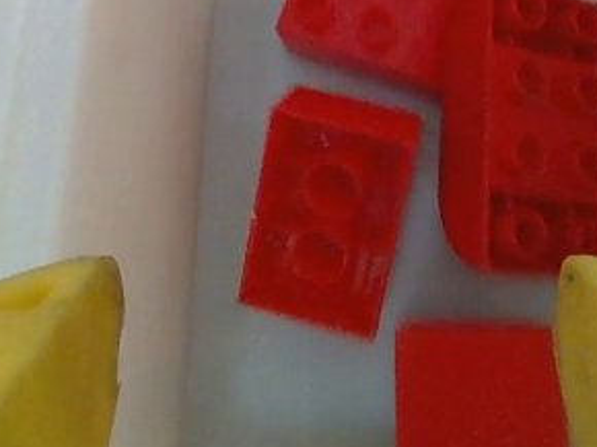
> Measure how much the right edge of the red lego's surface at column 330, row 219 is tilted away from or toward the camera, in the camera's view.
6 deg toward the camera
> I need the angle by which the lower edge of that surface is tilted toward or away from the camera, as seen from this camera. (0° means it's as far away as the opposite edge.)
2 deg toward the camera
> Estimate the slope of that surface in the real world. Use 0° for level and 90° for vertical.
5 deg
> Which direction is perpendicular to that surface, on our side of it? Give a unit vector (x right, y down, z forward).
[-0.14, -0.03, -0.99]
